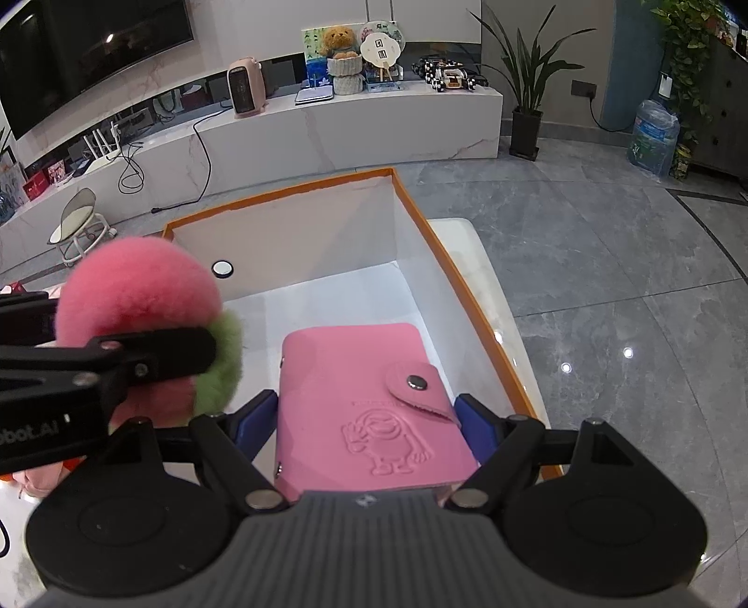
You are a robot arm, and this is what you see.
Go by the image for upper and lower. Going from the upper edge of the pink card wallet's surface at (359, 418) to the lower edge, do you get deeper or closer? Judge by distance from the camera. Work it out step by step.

Normal (right, down, forward): x=0.08, y=-0.84, z=-0.53
Result: closer

